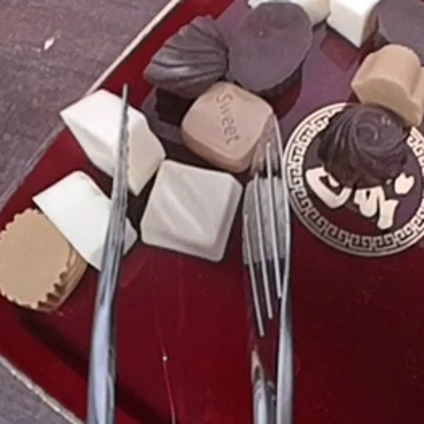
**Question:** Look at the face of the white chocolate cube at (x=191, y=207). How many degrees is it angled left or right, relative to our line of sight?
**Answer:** 4 degrees left

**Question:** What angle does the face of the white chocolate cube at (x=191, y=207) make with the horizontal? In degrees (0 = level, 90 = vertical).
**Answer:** 1 degree

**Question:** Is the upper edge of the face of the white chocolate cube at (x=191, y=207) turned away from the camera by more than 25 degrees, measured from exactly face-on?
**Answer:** No

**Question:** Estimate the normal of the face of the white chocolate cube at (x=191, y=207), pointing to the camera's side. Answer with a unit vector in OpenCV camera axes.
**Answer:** [-0.03, -0.27, -0.96]

